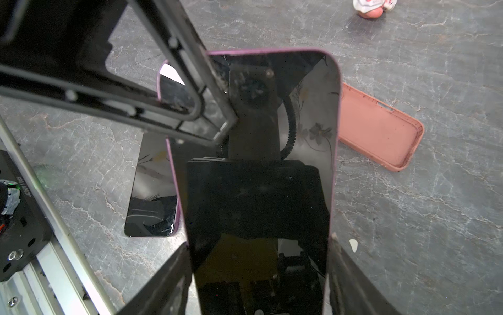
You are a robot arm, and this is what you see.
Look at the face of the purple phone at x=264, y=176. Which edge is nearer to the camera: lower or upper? Upper.
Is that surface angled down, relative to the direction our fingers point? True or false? False.
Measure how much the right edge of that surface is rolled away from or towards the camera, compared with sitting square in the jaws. 2° away.
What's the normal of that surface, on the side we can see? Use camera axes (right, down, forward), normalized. x=0.01, y=0.30, z=-0.96
